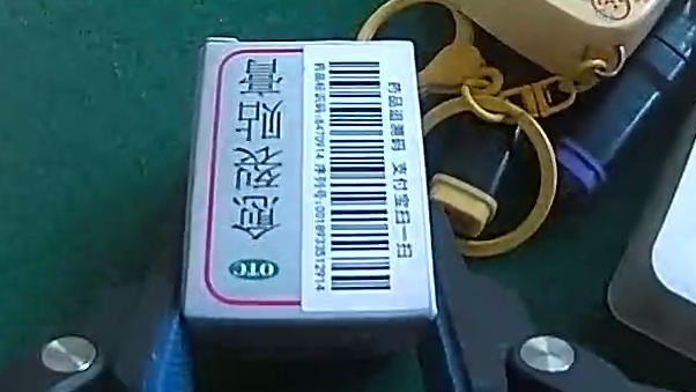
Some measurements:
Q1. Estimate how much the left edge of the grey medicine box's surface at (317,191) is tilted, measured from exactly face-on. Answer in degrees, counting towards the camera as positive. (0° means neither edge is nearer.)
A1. 0

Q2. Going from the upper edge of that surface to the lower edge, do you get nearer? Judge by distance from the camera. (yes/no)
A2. Yes

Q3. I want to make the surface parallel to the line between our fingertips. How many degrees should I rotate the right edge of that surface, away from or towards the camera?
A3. Turn it 1 degree away from the camera

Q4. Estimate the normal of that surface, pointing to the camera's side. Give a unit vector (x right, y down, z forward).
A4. [0.04, -0.39, -0.92]

